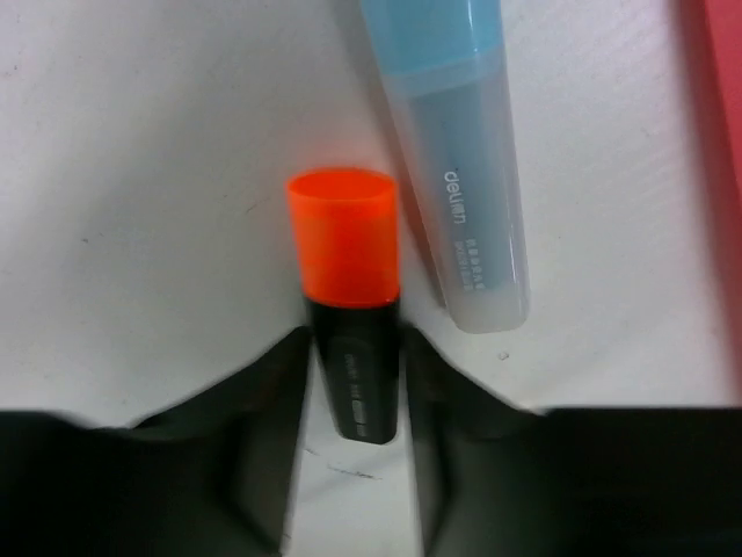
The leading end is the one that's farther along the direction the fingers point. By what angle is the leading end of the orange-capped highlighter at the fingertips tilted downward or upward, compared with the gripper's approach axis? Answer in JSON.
{"direction": "up", "degrees": 75}
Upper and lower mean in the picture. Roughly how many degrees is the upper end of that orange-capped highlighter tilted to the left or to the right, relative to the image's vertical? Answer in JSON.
{"direction": "left", "degrees": 7}
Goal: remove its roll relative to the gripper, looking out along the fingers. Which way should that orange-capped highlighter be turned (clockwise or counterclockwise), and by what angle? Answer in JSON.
{"turn": "CW", "degrees": 4}
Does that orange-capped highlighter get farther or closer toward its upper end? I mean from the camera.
Closer
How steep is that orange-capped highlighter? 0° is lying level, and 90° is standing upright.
4°
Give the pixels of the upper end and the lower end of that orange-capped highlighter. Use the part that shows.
(336, 167) and (372, 445)
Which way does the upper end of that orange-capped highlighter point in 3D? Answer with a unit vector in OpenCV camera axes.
(-0.08, -0.81, -0.58)
